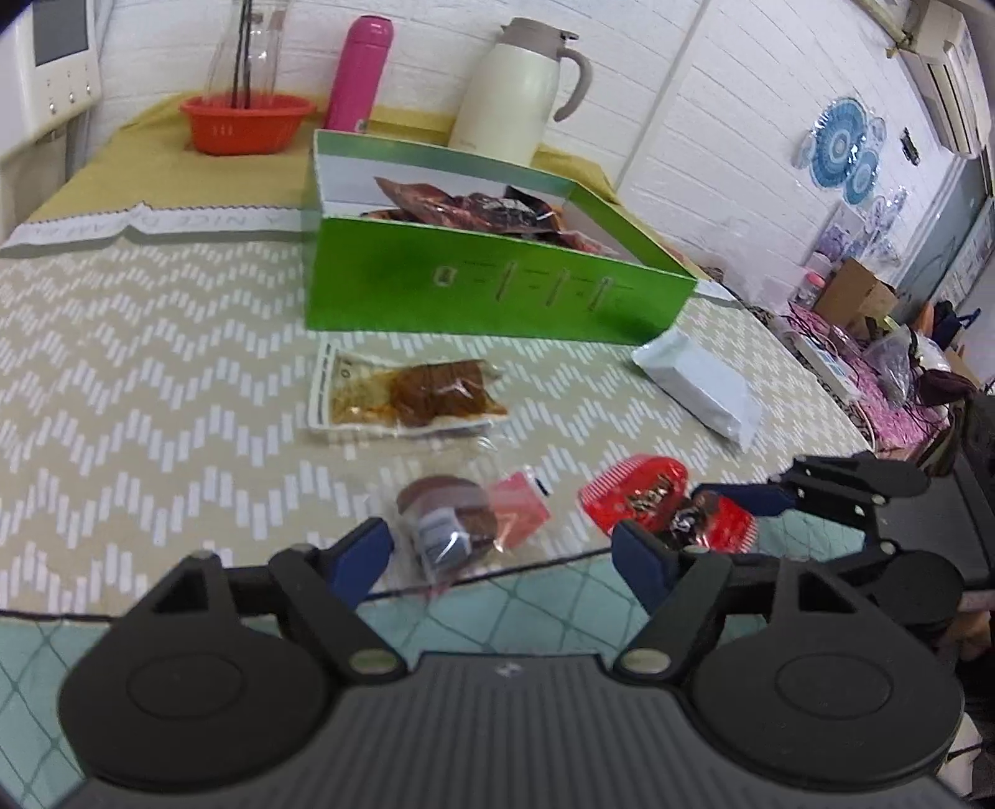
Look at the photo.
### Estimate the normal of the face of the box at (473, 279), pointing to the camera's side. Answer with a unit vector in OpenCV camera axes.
x=0.35, y=0.72, z=-0.60

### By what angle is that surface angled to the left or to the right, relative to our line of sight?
Right by 21°.

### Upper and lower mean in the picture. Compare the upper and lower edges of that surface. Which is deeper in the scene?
Lower.

